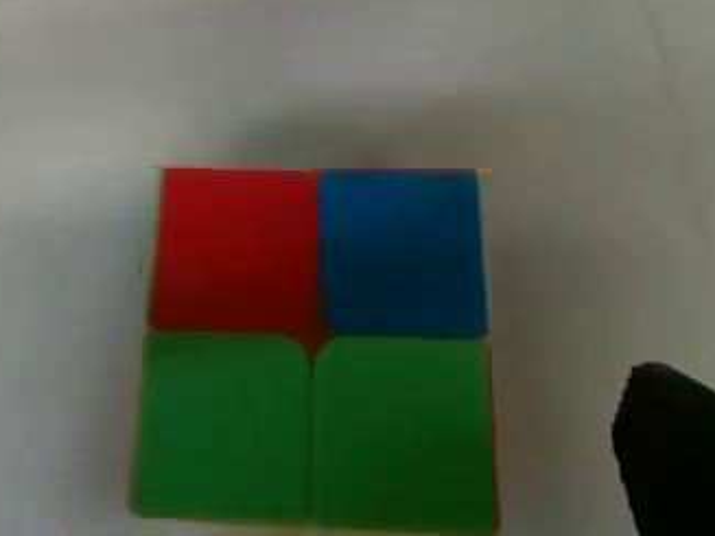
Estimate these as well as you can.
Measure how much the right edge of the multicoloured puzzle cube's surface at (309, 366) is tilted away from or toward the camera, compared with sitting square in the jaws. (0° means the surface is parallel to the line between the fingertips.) 2° toward
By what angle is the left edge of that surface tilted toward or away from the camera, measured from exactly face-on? 0°
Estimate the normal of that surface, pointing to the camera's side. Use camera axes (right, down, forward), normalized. [0.07, -0.23, -0.97]
